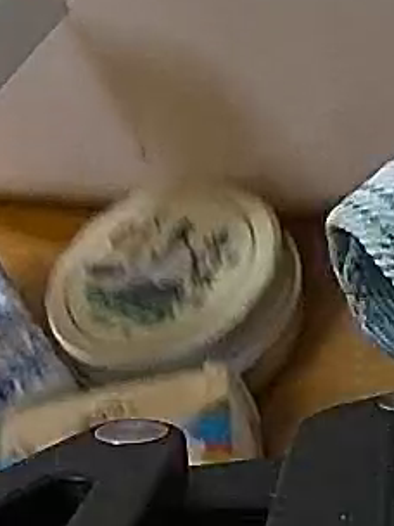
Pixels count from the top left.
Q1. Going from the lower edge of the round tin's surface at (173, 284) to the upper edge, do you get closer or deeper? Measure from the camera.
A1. deeper

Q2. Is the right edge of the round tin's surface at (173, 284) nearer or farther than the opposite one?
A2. nearer

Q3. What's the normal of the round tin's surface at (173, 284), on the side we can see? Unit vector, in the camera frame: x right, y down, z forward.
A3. x=-0.34, y=-0.71, z=-0.62

